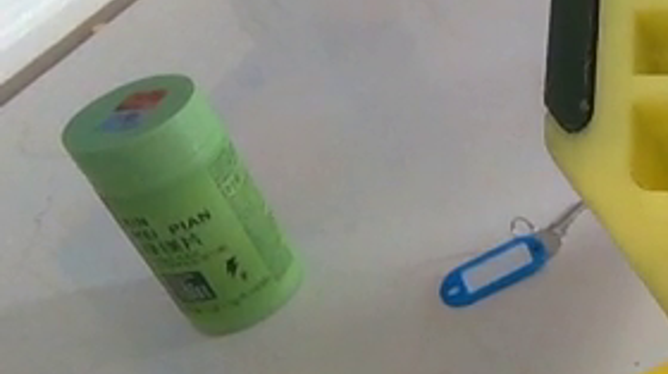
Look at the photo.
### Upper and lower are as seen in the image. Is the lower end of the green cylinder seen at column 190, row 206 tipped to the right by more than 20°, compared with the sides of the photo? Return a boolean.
True

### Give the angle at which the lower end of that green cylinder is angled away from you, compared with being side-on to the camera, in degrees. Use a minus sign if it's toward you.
29

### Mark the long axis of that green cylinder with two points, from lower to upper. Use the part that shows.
column 263, row 318 and column 115, row 89

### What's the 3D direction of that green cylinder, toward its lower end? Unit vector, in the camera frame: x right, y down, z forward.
(0.39, 0.76, 0.52)

